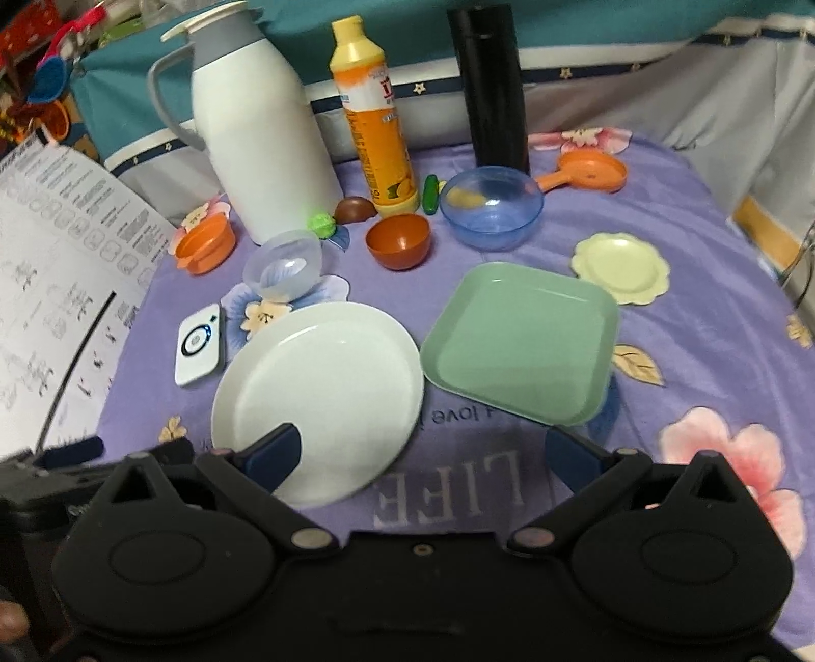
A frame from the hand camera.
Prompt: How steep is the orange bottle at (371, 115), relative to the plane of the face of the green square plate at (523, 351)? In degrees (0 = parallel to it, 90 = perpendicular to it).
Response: 87°

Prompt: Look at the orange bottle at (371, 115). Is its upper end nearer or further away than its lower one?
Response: nearer

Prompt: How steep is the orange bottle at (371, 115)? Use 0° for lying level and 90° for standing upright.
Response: 86°

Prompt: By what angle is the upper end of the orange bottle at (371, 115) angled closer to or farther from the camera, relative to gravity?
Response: farther by 3°

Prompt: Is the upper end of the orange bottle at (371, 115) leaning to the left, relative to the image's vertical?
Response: yes

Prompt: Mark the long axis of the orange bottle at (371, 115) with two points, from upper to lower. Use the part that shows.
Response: (342, 18) and (400, 215)

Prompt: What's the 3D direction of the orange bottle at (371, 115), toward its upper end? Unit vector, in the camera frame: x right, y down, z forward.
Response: [-0.23, -0.64, -0.73]

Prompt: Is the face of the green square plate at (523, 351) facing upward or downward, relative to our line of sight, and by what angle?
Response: up by 34°

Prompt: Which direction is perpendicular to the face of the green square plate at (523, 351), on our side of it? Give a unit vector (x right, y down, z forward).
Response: [-0.23, -0.60, -0.77]

